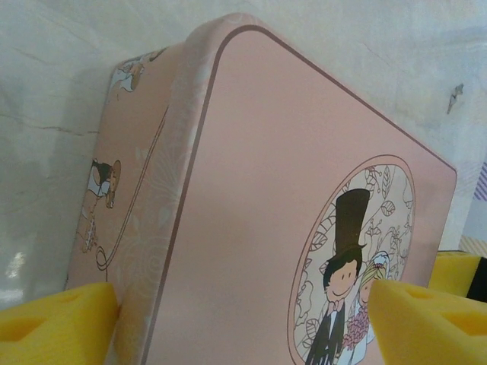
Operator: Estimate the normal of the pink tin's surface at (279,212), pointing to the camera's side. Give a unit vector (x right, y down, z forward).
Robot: x=0.61, y=0.16, z=-0.77
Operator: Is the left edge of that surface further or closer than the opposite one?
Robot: closer
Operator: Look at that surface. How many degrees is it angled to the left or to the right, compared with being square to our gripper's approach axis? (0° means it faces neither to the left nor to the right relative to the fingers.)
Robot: right by 38°
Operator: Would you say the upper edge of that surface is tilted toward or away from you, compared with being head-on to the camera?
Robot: toward
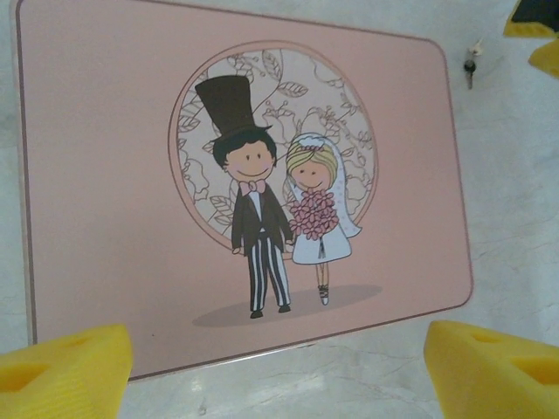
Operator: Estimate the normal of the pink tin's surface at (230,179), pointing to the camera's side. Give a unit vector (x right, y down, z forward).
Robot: x=0.36, y=-0.08, z=-0.93
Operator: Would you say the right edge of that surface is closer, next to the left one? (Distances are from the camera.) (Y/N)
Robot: N
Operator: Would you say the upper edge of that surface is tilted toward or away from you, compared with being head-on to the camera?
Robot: away
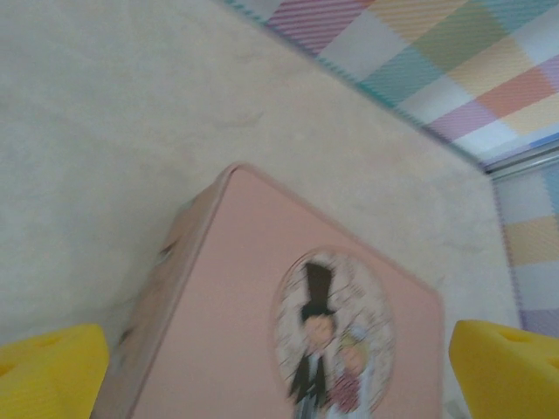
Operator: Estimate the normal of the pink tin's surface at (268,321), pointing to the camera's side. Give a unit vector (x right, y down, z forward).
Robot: x=0.59, y=-0.28, z=-0.76
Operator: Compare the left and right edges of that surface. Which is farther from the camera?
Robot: right
